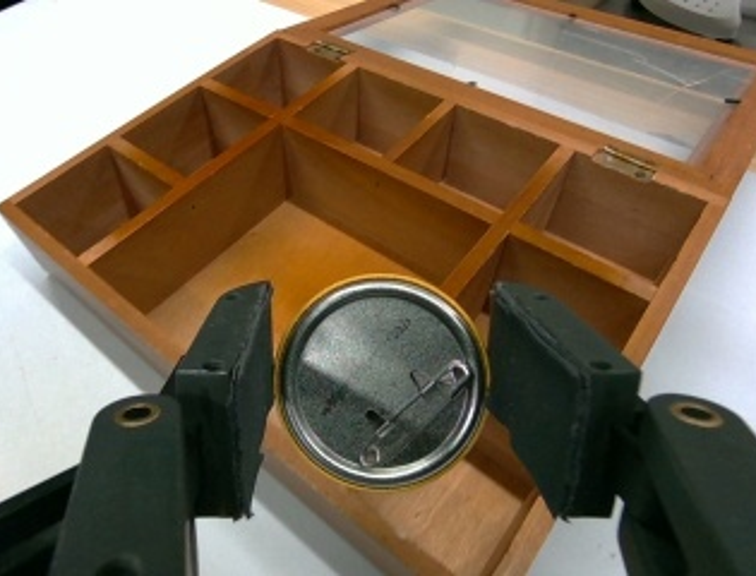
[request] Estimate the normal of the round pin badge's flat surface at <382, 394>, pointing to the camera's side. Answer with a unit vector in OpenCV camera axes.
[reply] x=-0.02, y=-0.25, z=-0.97
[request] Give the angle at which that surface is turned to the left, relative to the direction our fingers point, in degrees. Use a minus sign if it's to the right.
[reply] 7
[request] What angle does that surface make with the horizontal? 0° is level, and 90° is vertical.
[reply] 23°
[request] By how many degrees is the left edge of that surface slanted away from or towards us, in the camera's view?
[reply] 0°
